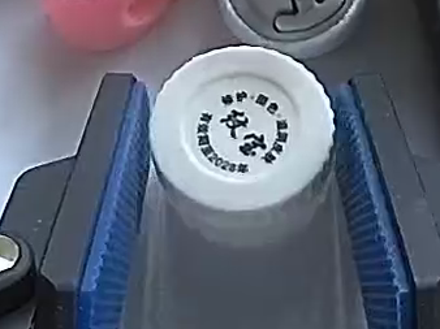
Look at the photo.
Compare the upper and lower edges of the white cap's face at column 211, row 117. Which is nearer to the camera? Lower
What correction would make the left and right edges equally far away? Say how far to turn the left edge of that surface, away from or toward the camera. Turn it toward the camera by 5°
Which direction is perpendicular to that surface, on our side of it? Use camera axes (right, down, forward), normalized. (-0.08, -0.35, -0.93)
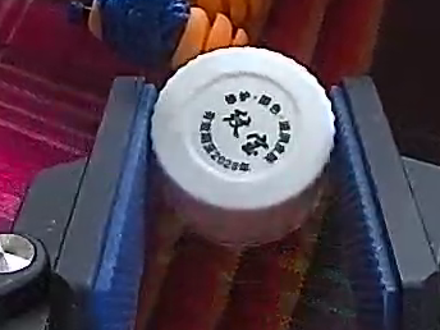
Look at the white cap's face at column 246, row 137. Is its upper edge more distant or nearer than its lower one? More distant
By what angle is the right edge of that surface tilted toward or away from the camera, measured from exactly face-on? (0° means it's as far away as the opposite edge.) Toward by 1°
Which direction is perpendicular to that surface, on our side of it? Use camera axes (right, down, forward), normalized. (-0.05, -0.23, -0.97)
